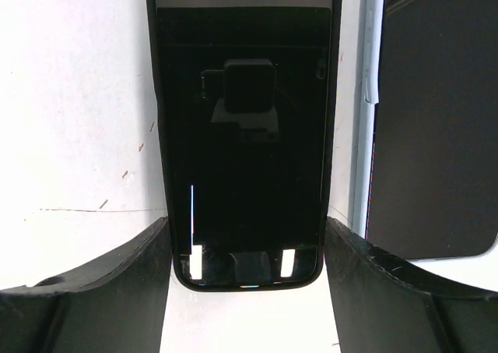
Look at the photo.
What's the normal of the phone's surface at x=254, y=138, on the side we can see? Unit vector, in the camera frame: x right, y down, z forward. [0.04, 0.26, -0.96]
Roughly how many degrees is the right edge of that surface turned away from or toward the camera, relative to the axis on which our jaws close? Away from the camera by 3°.
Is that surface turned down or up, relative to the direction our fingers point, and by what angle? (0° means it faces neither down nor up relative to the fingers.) Up by 33°.
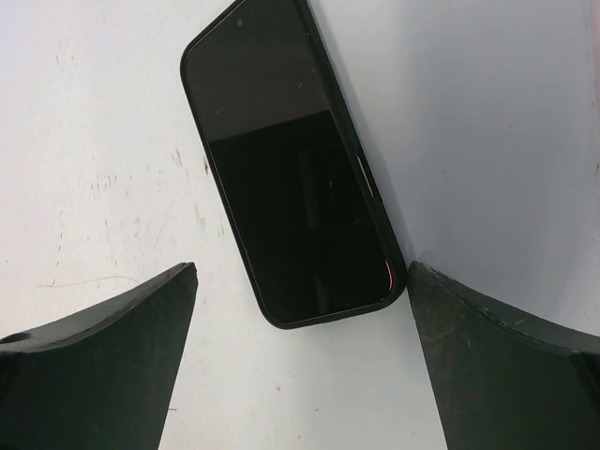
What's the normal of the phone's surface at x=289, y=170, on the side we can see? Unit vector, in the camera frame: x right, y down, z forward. [-0.51, 0.12, -0.85]
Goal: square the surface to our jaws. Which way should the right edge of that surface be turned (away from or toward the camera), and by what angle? Turn it away from the camera by 30°.
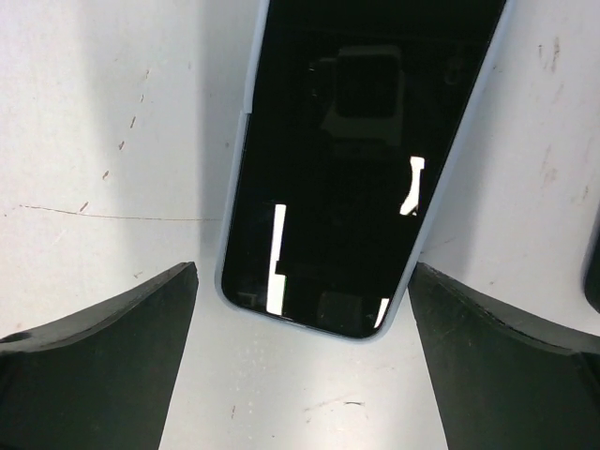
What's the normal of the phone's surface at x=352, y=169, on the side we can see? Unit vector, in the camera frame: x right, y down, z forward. [-0.15, 0.31, -0.94]
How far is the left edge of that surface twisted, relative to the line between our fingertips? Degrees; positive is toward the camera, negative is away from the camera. -8
